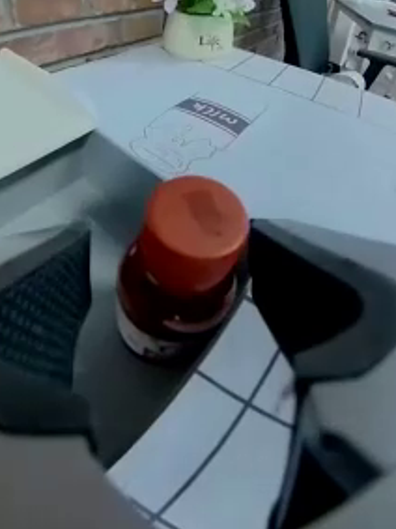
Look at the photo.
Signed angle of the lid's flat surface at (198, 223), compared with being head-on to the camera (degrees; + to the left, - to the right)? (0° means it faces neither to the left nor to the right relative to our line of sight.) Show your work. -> Normal (right, down, forward): x=0.11, y=-0.36, z=-0.93
Result: -7
